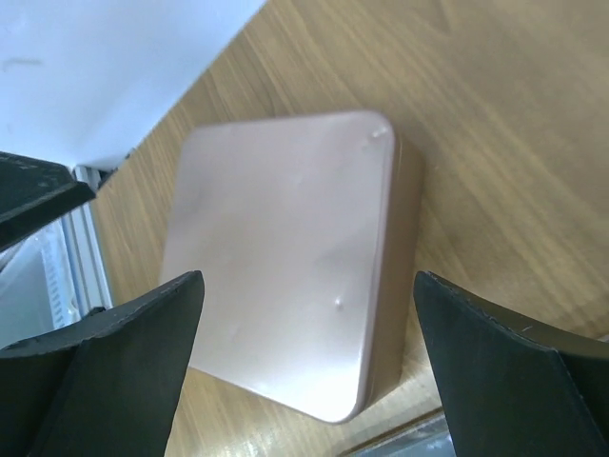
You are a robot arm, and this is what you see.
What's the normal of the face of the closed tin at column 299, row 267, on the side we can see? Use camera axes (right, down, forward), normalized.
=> [-0.52, -0.15, -0.84]
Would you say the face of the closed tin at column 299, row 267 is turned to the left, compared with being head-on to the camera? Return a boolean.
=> true
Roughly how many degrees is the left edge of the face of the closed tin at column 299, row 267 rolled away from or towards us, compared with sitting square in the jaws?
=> 30 degrees away
